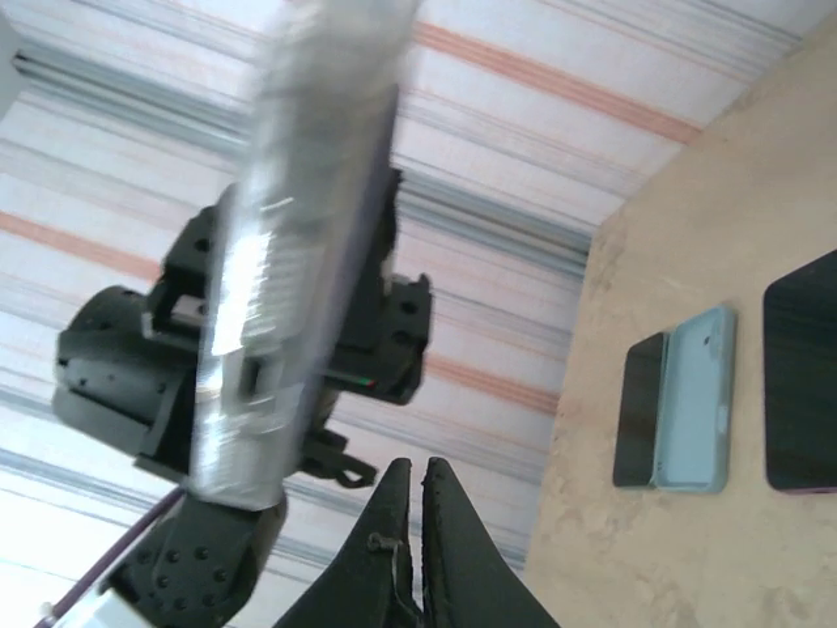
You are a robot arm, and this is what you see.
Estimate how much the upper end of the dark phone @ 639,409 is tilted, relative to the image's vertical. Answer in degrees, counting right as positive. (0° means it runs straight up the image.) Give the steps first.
Ends: upper 646,331; lower 630,490
Result: 6
